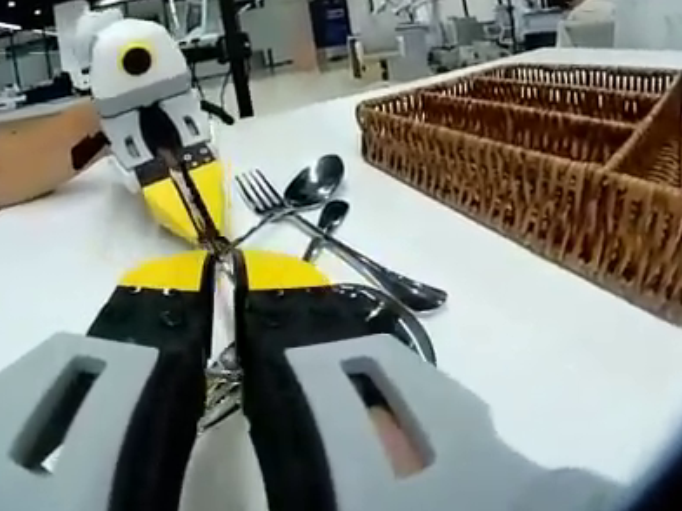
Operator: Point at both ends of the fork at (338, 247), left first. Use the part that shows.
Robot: (238, 178) and (439, 310)
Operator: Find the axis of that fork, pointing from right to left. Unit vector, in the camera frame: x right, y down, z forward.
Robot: x=-0.60, y=-0.43, z=0.67
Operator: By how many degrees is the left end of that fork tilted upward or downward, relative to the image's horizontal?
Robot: 33 deg up.
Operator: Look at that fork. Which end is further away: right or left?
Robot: Left.
